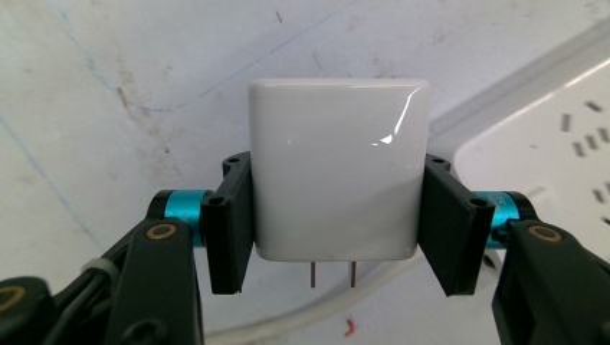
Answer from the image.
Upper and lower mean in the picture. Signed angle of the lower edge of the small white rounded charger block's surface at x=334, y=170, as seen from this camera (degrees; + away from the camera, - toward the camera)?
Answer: 13
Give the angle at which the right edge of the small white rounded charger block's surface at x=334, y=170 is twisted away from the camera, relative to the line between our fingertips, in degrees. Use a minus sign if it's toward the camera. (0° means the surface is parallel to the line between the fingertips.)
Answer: -1
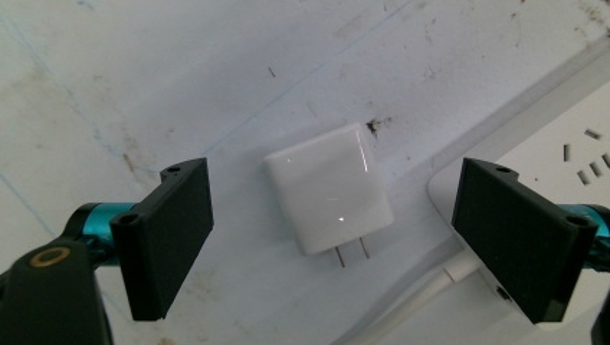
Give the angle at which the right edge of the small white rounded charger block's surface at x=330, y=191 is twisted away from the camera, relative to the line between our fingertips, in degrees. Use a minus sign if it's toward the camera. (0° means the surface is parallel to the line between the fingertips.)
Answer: 2
